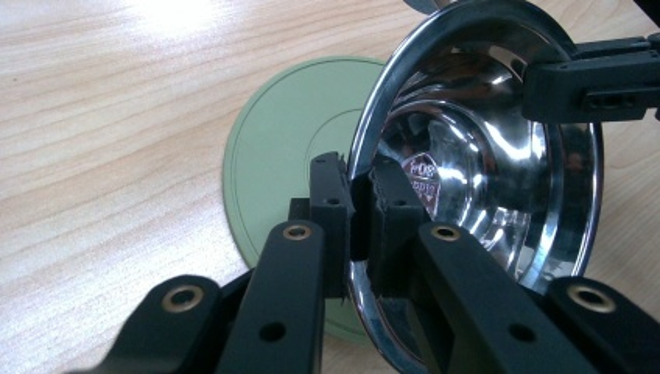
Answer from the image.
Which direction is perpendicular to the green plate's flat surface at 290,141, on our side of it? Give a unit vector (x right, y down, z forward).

x=0.27, y=-0.37, z=-0.89

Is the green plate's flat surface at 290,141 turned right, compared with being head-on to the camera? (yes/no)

yes

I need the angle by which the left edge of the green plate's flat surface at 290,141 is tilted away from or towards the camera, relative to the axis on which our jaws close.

16 degrees towards

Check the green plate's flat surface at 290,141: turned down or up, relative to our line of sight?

up

